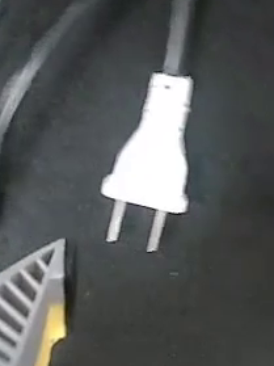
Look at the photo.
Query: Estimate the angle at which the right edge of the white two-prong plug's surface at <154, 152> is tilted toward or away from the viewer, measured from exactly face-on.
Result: Away from the viewer by 3°.
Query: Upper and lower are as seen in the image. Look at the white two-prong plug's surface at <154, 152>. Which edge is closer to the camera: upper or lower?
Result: The upper edge.
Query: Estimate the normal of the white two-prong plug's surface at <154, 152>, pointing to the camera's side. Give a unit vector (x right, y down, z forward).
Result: (0.03, 0.30, -0.95)
